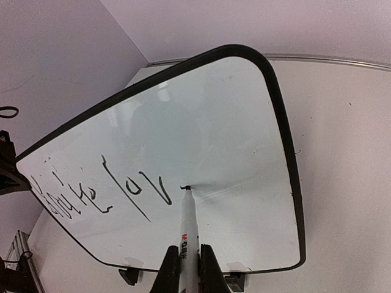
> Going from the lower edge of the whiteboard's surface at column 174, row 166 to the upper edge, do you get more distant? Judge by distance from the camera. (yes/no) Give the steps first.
Normal (right, down, forward): x=-0.22, y=0.54, z=-0.81
Result: No.
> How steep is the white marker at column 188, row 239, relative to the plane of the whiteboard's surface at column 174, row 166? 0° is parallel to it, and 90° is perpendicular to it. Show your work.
Ends: lower column 189, row 292; upper column 188, row 186
Axis, upper to lower (right, down, forward): x=0.03, y=0.28, z=-0.96
Other normal: x=-0.22, y=0.54, z=-0.81
Result: 68 degrees.
